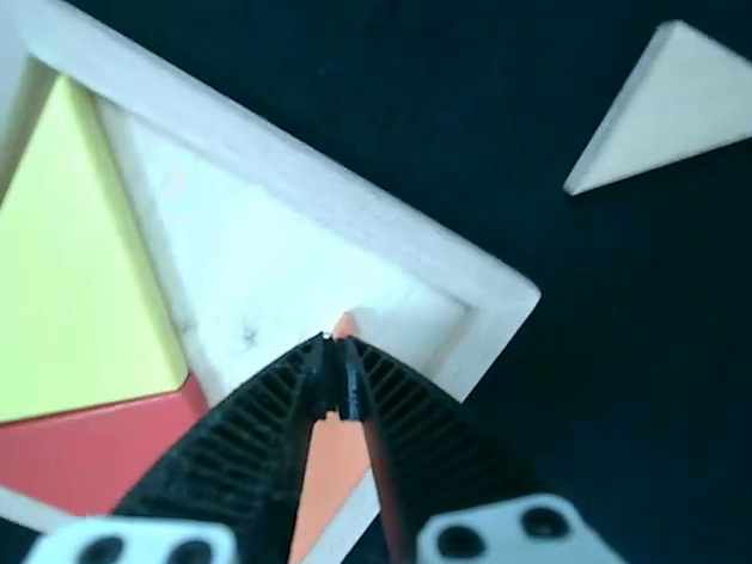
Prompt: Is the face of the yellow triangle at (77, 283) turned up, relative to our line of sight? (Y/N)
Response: N

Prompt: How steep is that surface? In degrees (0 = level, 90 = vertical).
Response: 2°

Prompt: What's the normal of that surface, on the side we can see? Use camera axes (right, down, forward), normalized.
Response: (0.02, 0.33, -0.94)

